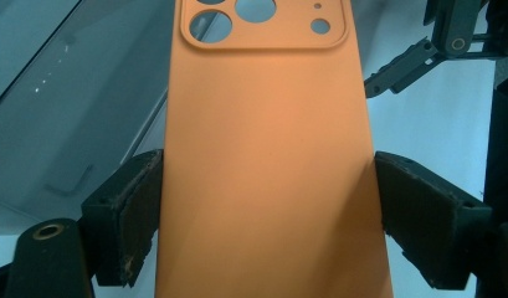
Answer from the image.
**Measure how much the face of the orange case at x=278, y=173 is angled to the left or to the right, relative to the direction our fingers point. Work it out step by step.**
Normal (right, down, forward): (0.05, -0.29, -0.96)
Fingers: (-0.03, -0.30, 0.95)
Result: Right by 2°.

